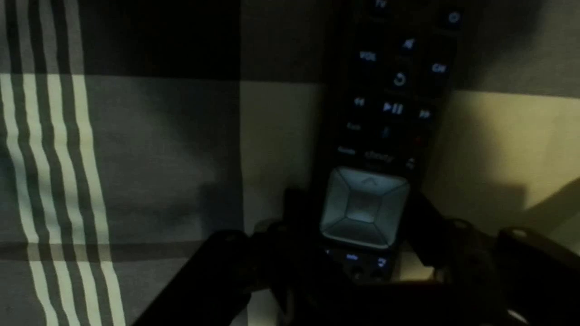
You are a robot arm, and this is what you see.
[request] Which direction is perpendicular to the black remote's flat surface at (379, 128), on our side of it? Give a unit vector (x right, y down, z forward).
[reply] [-0.08, 0.30, -0.95]
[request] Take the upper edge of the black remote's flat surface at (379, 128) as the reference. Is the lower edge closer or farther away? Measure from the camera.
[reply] Farther away.
